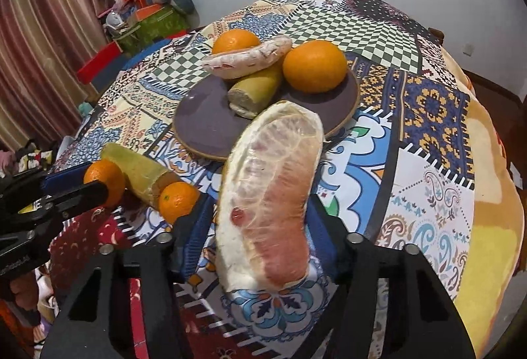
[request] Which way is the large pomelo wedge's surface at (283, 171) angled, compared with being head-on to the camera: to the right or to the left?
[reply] Right.
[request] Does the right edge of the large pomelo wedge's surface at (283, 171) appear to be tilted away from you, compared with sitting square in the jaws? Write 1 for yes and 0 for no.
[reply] 1
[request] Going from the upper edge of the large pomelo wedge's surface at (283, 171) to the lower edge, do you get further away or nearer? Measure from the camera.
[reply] Nearer.
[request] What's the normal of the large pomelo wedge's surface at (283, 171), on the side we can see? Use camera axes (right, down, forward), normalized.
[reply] x=0.18, y=-0.13, z=-0.97
